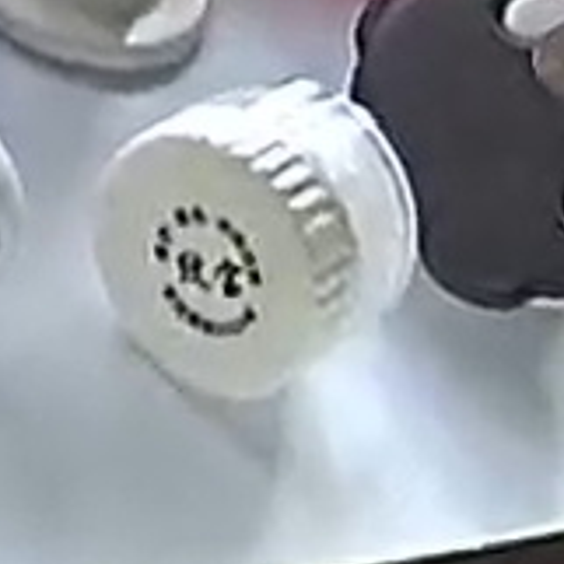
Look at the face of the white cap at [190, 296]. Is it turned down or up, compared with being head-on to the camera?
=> down
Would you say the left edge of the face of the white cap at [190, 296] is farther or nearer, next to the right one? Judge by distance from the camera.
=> farther
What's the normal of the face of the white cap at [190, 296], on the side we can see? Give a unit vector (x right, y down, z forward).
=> (-0.54, 0.33, -0.77)
